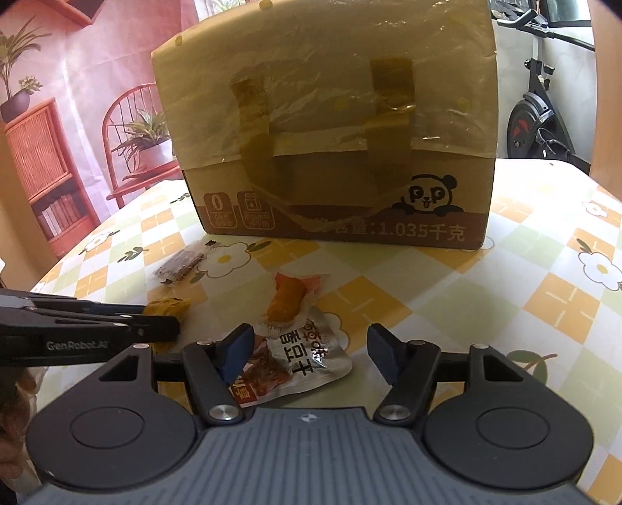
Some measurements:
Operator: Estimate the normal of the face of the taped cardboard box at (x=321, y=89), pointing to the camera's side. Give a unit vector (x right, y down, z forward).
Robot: (-0.33, 0.59, -0.74)
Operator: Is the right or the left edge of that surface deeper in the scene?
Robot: the left edge
